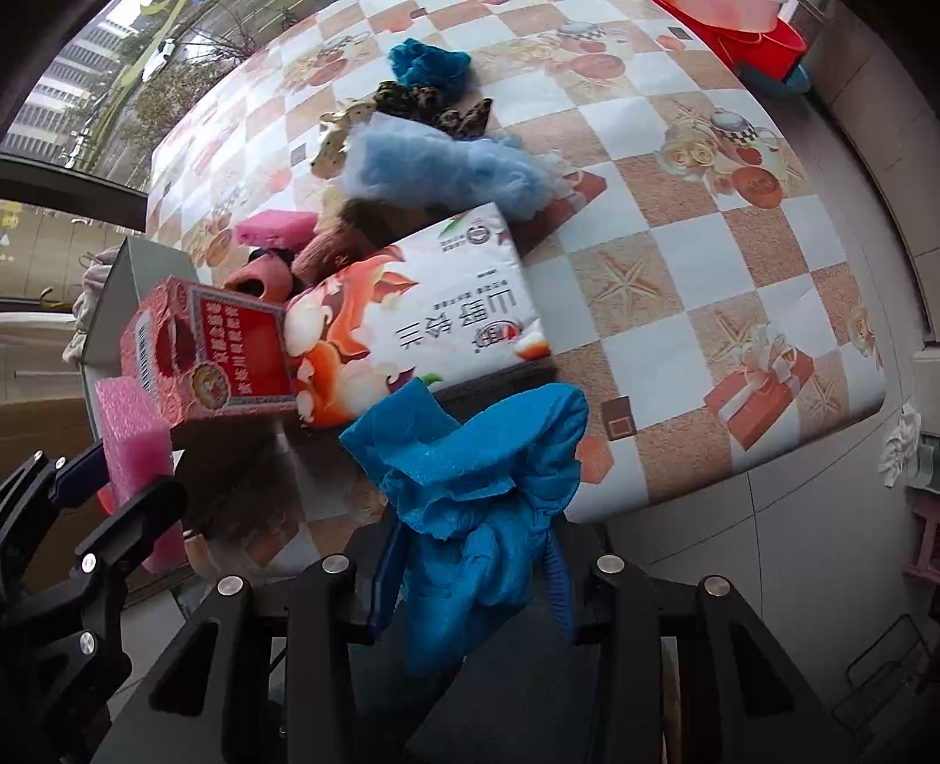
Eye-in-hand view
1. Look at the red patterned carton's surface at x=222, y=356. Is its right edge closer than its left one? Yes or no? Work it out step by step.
Normal (right, down, forward): (0.92, -0.34, -0.22)
Result: no
